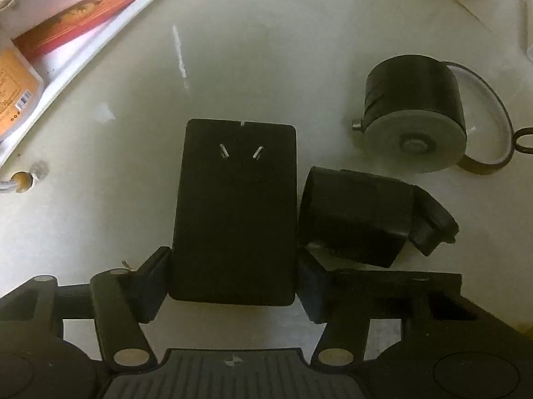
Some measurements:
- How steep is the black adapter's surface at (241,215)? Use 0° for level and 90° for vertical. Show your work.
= Normal (right, down, forward): [0.07, -0.33, -0.94]
Up: [0.13, -0.29, -0.95]
Result: 4°
